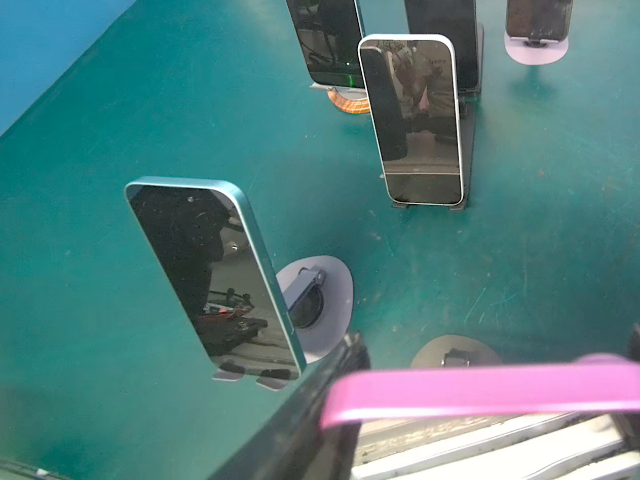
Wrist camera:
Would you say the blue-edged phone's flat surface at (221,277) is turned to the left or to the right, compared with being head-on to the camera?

left

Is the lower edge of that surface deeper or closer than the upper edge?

deeper

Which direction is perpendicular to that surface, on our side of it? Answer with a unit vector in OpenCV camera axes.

[-0.49, 0.59, -0.64]

